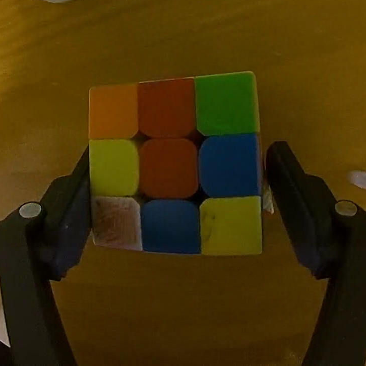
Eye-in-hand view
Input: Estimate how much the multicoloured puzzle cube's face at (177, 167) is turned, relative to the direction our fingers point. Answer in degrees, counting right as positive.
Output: -15
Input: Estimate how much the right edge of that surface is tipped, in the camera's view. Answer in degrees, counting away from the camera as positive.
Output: -15
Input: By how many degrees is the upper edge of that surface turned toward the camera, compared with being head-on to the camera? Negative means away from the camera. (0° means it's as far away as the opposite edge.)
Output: 5
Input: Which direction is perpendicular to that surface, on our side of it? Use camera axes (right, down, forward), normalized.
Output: x=-0.24, y=0.13, z=-0.96
